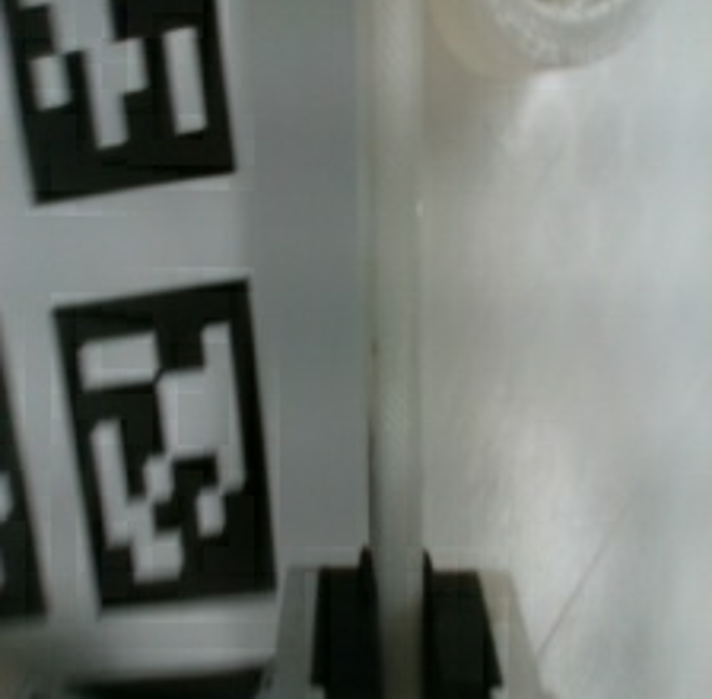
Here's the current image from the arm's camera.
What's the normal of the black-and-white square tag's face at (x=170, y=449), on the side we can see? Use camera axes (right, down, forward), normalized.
x=-0.04, y=0.27, z=-0.96
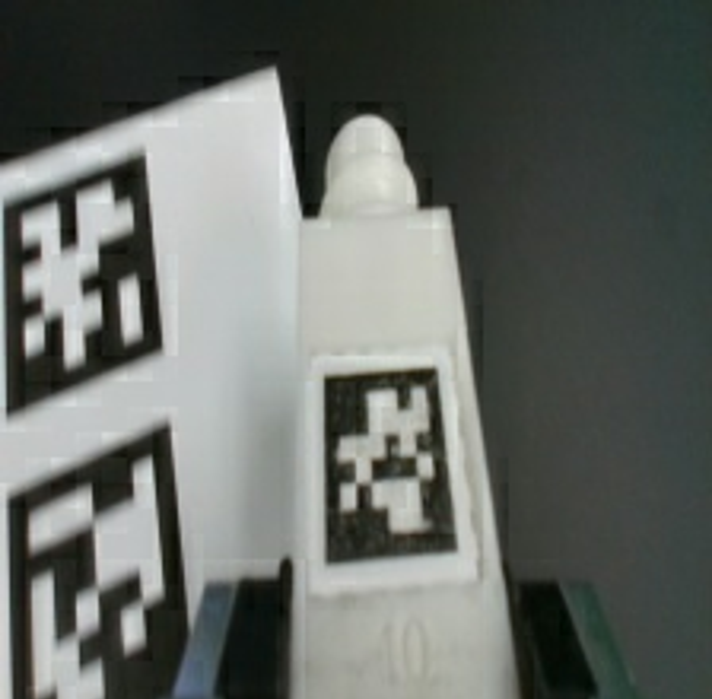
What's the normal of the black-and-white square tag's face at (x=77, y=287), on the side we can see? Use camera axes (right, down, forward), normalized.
x=0.03, y=-0.43, z=-0.90
